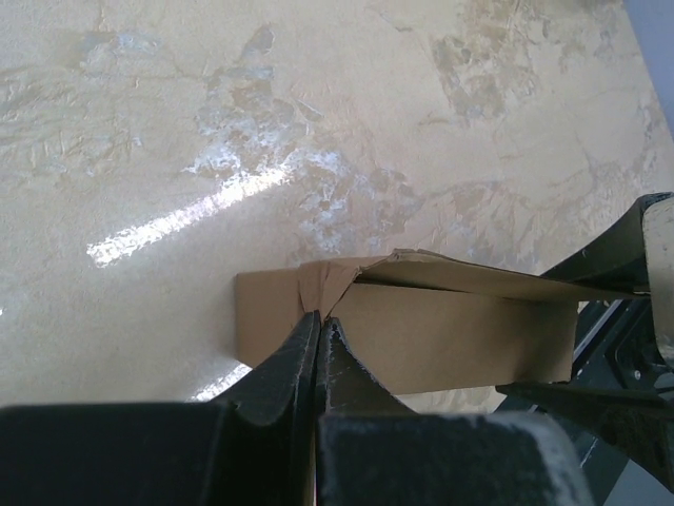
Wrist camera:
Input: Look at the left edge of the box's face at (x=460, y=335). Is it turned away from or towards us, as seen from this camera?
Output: Towards
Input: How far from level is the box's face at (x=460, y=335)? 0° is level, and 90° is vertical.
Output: 11 degrees
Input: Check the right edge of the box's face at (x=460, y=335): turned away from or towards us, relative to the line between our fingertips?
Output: Away
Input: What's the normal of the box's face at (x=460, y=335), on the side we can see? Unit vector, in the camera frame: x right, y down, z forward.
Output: [0.50, 0.07, -0.86]
